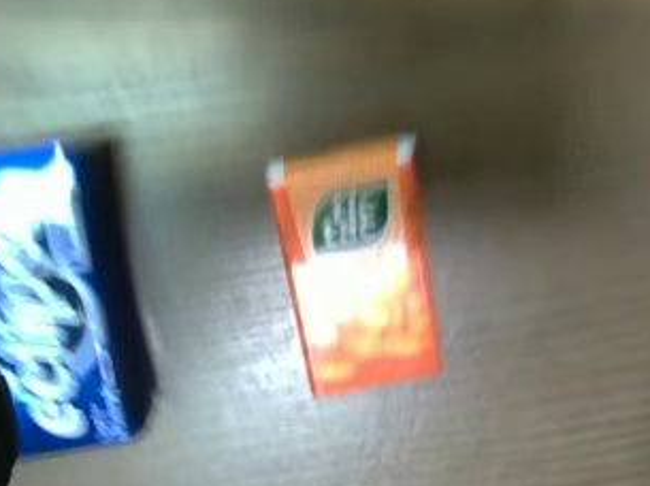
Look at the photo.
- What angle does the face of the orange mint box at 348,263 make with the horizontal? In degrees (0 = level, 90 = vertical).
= 4°
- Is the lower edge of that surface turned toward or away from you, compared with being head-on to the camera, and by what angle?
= Away by 14°
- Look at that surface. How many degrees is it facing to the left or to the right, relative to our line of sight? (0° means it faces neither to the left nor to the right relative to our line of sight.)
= Right by 4°
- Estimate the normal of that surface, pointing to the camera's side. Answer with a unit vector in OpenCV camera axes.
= x=0.03, y=0.22, z=-0.98
